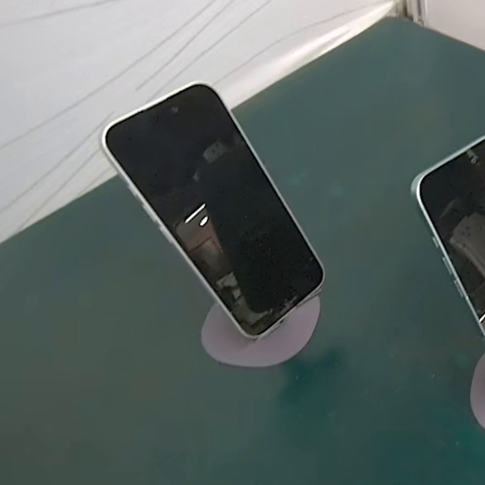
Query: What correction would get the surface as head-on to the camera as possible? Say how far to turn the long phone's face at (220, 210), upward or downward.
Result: turn it 3 degrees upward
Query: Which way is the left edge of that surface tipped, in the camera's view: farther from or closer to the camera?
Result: closer to the camera
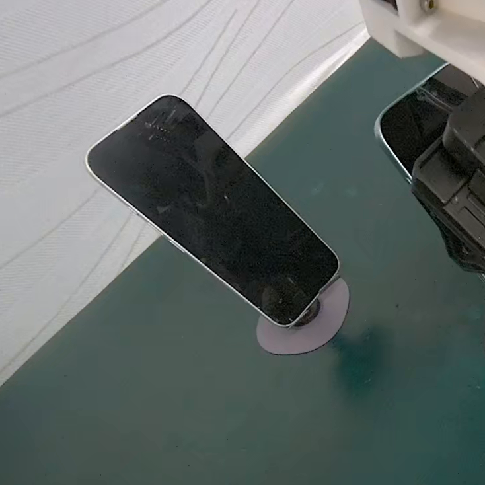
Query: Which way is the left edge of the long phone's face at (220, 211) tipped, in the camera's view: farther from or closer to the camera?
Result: closer to the camera
